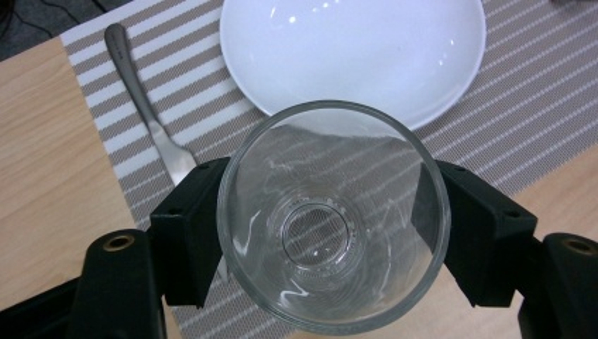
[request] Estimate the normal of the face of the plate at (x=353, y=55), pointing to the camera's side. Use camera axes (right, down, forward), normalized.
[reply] x=-0.04, y=-0.27, z=-0.96
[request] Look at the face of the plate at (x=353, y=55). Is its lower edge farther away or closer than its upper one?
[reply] closer
